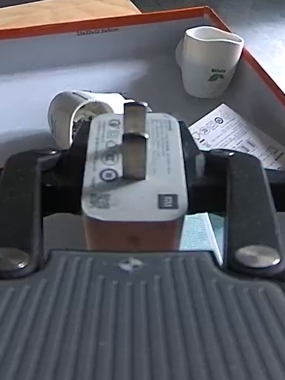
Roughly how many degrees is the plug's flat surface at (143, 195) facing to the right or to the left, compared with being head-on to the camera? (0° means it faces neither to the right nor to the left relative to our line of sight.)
left by 1 degree
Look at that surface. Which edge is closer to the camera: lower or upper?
lower
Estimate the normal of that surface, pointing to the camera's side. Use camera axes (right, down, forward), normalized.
(-0.01, -0.63, -0.78)
